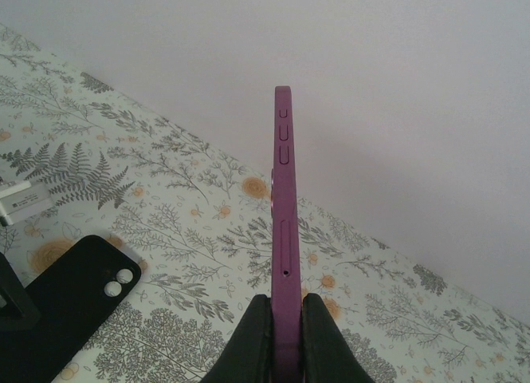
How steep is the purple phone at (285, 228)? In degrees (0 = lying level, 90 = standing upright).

6°.

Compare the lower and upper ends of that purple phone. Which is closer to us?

Lower.

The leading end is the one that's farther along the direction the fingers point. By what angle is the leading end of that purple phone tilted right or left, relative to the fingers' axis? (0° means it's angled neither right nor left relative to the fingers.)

Left by 2°.

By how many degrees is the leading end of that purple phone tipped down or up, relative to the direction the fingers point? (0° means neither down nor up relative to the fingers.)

Up by 19°.

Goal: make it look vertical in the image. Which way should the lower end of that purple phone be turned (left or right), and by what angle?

Turn it left by 1°.

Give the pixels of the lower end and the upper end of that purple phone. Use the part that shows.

(287, 382) and (283, 86)

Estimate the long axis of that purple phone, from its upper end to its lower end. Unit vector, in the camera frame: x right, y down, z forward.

(-0.03, 0.69, -0.72)

